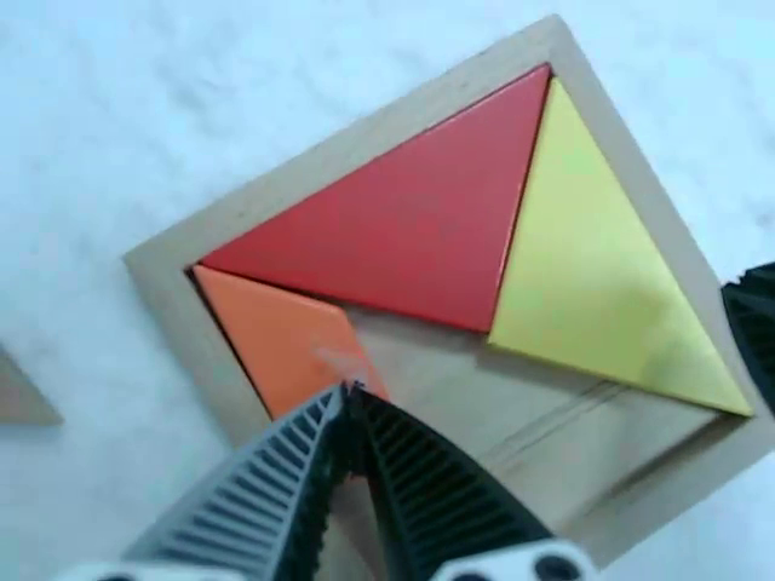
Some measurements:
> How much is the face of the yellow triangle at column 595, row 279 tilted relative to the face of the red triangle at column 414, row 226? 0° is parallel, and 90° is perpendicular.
1 degree
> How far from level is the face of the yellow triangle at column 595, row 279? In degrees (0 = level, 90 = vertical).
0 degrees
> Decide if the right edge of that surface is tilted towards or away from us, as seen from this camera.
Away from us
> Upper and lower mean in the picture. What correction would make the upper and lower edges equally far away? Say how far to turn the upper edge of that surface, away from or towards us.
Turn it 1 degree towards us
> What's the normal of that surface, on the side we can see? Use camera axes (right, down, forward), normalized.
x=0.08, y=0.00, z=-1.00
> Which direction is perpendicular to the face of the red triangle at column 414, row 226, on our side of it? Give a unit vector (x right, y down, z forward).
x=0.08, y=0.01, z=-1.00
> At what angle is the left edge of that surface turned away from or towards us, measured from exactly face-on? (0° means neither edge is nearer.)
7 degrees towards us
